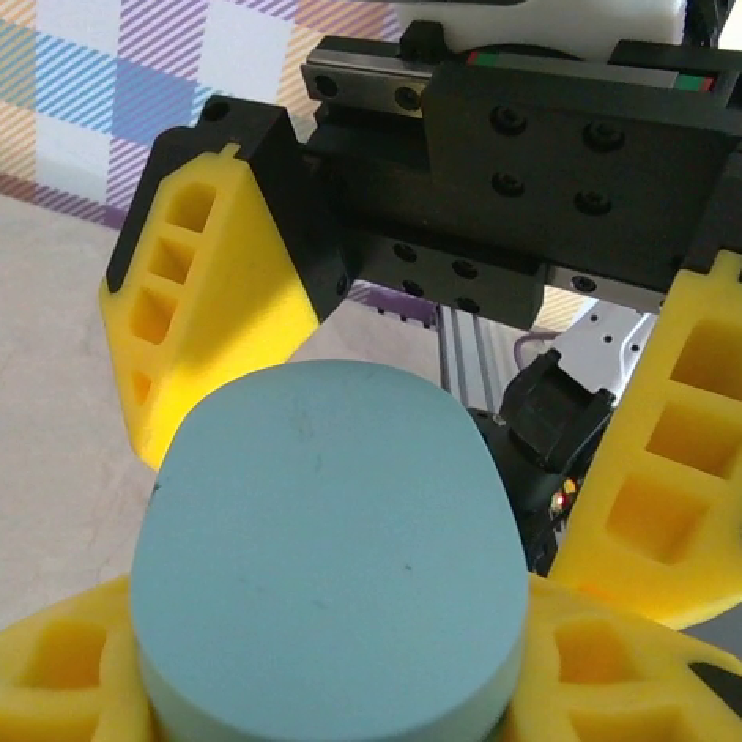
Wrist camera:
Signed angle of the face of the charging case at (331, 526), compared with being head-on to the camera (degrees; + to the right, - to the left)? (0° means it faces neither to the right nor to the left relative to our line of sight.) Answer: 0
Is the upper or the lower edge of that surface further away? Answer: upper
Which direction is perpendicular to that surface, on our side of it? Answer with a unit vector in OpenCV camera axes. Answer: x=0.04, y=-0.82, z=-0.58
